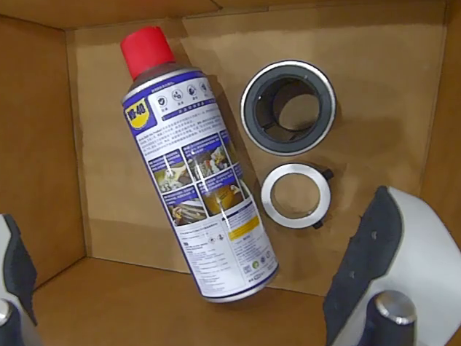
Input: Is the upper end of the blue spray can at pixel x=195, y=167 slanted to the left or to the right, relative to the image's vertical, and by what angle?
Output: left by 20°
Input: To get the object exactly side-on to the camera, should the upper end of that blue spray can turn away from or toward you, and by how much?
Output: turn it away from me by 2°
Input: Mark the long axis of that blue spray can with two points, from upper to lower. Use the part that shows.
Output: x=142, y=28 and x=243, y=299
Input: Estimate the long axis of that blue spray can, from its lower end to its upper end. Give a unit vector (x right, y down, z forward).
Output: (-0.34, -0.94, -0.08)
